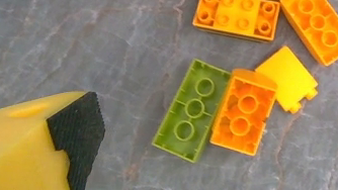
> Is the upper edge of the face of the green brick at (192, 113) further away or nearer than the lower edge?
Further away
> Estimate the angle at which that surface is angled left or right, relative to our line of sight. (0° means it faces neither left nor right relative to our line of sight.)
Left by 10 degrees
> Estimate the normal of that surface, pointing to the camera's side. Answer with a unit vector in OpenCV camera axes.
x=-0.22, y=-0.19, z=-0.96
